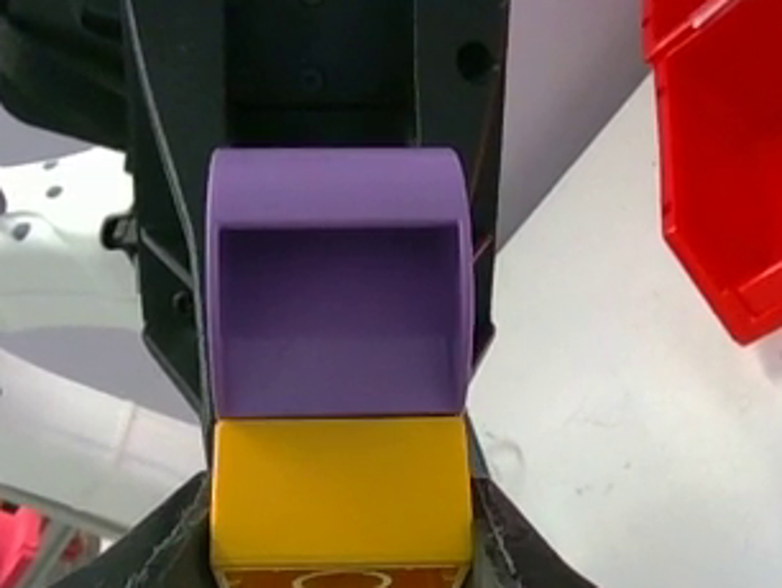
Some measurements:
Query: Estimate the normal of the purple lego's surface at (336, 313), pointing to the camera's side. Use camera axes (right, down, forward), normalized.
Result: x=0.06, y=0.06, z=-1.00
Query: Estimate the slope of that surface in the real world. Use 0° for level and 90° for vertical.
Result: 71°
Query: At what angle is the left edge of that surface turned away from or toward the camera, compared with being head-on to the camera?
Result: 1° toward
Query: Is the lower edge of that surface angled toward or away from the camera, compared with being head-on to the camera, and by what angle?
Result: 5° away
